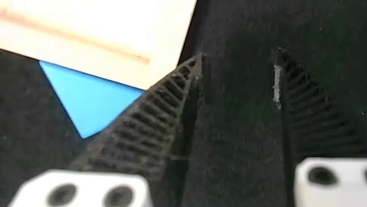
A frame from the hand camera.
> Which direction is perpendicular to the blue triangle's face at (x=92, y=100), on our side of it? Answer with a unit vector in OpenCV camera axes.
x=-0.10, y=0.34, z=-0.94
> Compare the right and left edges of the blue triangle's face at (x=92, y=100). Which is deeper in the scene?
left
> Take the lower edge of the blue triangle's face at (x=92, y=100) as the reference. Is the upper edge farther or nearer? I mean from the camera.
nearer
